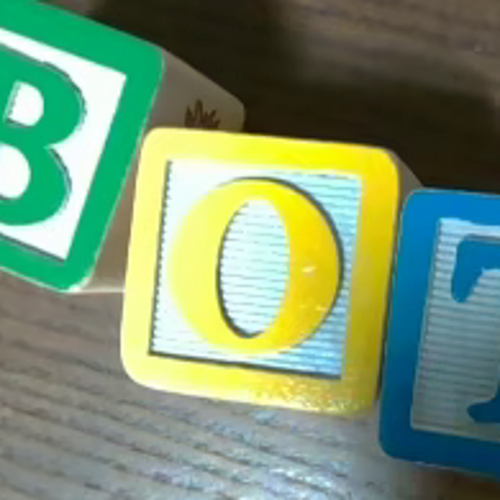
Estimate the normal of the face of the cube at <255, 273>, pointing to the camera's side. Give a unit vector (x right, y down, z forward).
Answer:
(-0.30, -0.04, -0.95)
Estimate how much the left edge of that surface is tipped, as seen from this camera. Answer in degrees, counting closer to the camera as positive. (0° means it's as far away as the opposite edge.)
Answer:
-17
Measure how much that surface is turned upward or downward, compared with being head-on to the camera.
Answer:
Upward by 1 degree
